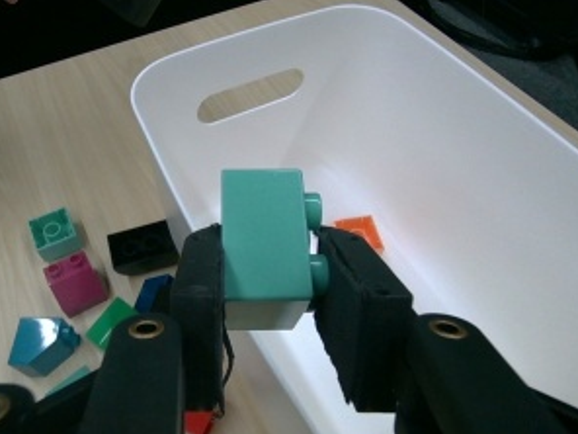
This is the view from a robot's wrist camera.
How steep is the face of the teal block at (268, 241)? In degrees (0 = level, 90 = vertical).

9°.

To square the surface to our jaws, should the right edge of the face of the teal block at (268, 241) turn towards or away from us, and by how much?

Turn it away from us by 3°.

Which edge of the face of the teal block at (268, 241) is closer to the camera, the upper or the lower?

Lower.

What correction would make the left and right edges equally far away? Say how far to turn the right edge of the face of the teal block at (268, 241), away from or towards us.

Turn it towards us by 2°.

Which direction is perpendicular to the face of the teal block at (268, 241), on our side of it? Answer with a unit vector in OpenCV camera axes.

(0.07, -0.44, -0.89)

